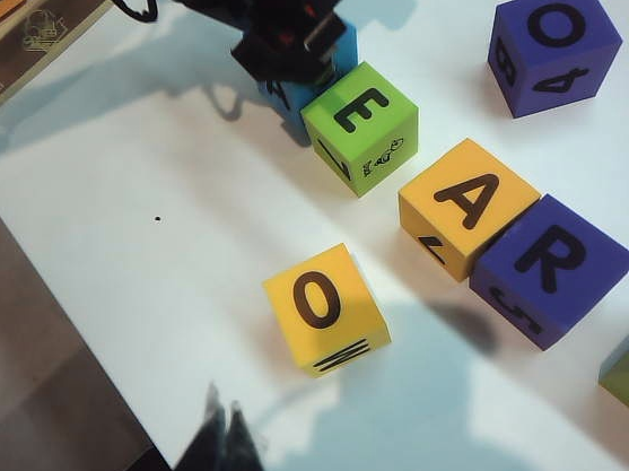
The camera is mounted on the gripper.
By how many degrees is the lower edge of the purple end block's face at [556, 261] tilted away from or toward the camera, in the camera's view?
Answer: 18 degrees toward the camera
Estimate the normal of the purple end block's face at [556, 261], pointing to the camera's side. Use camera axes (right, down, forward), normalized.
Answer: x=-0.19, y=-0.34, z=-0.92
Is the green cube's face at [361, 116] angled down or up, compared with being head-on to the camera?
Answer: up
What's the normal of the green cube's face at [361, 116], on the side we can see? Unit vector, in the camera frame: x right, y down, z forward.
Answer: x=-0.18, y=-0.32, z=-0.93
